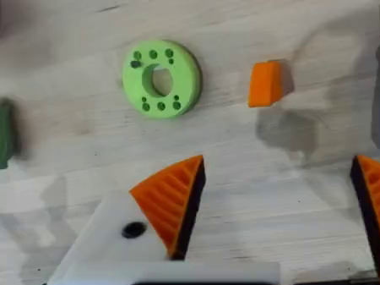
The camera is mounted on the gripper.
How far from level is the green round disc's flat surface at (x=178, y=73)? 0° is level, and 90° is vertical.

0°

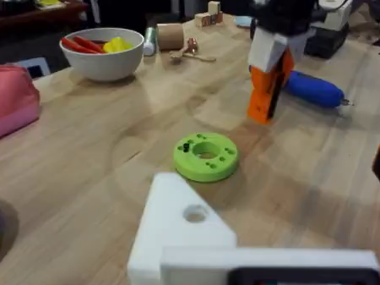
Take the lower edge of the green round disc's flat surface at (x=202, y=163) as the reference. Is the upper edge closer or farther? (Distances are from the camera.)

farther

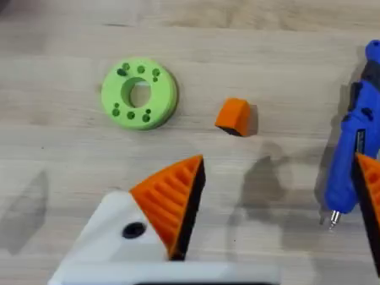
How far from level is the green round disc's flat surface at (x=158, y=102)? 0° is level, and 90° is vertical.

1°

